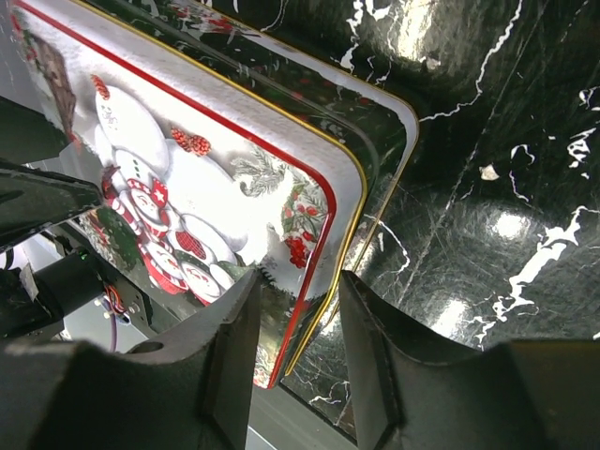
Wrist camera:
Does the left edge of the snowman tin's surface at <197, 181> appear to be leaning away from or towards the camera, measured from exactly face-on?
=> Away from the camera.
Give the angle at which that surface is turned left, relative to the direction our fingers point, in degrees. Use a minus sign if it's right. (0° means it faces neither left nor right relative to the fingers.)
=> 34
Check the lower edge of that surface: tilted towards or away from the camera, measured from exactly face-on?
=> Away from the camera.
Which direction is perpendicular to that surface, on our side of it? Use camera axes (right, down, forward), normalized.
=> x=-0.56, y=0.49, z=-0.67
